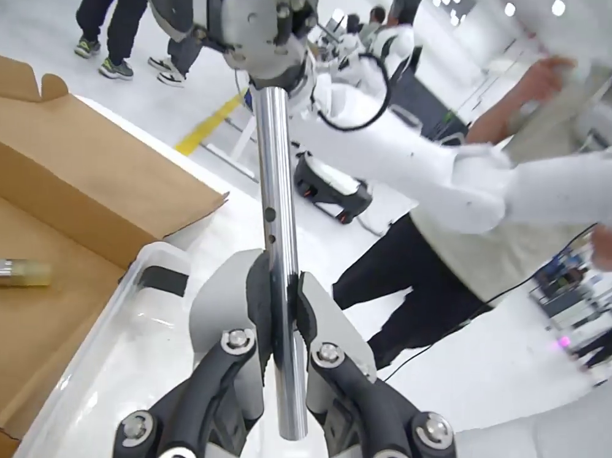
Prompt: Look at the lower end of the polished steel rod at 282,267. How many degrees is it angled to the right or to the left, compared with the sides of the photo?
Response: Right by 4°.

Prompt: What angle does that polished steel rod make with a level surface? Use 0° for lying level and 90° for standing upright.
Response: 38°.

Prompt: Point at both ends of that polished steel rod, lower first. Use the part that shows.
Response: 293,440 and 270,87

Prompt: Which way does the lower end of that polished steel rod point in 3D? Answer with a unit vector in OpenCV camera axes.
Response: [0.07, 0.99, -0.09]

